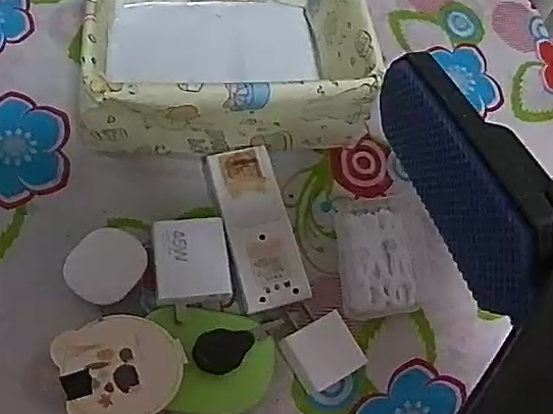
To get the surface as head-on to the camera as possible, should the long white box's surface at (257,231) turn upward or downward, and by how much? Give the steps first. Normal (right, down, forward): [0.23, -0.34, -0.91]
Result: Turn it down by 18 deg
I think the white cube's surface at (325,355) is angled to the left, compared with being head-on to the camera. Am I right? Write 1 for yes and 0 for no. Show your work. Normal (right, down, forward): [0.24, -0.38, -0.90]
Result: 0
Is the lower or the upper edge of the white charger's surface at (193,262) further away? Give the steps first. Normal (right, down, forward): [0.28, -0.33, -0.90]
Result: Upper
